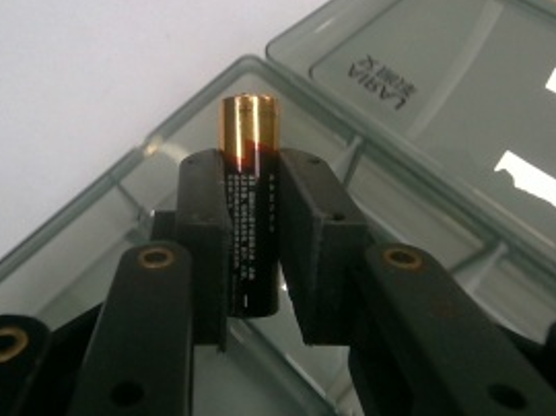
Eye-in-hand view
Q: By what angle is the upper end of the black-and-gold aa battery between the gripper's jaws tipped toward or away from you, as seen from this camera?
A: 3 degrees away from me
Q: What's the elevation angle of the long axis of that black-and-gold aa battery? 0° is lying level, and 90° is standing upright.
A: 19 degrees
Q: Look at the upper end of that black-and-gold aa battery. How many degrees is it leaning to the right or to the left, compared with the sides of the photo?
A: 1 degree to the left
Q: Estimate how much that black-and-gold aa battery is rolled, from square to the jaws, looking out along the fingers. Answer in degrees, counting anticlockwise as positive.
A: 0
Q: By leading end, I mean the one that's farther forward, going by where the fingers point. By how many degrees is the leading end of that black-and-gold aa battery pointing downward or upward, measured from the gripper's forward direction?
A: 65 degrees upward
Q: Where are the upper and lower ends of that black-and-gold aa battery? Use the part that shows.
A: [253, 95] and [257, 316]
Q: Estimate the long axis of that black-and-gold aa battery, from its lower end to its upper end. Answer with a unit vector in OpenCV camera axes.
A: [-0.02, -1.00, 0.04]
